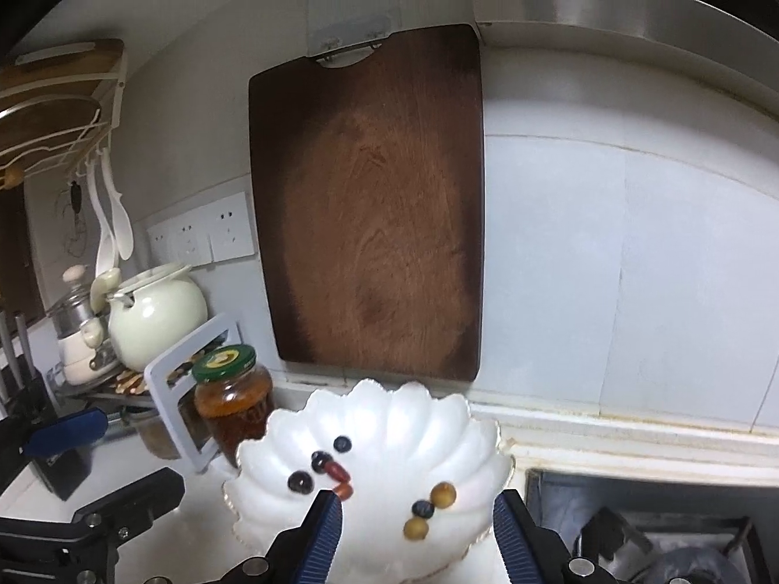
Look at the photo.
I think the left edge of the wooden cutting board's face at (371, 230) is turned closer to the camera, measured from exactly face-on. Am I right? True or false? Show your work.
Normal (right, down, forward): (-0.36, 0.27, -0.89)
Result: False.
